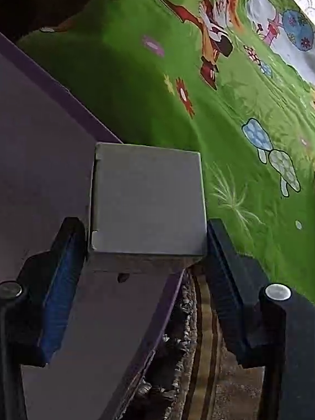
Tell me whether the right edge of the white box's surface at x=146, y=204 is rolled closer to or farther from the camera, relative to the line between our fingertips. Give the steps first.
Normal (right, down, forward): (0.21, -0.32, -0.92)
Line between the fingertips: (1.00, 0.00, 0.06)
Result: Farther from the camera.
